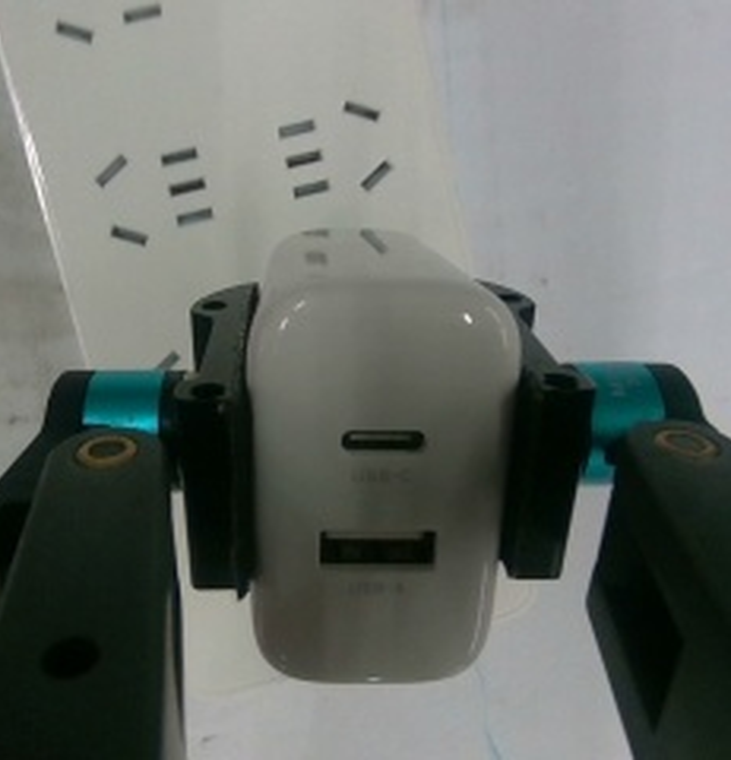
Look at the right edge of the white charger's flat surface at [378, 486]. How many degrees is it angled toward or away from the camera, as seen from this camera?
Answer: away by 6°
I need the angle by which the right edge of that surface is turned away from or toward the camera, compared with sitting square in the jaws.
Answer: toward by 1°
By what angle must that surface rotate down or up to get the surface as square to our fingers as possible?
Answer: turn it down by 3°
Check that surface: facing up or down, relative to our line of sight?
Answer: down
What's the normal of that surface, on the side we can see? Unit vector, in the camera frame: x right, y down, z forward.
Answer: x=0.09, y=0.26, z=-0.96
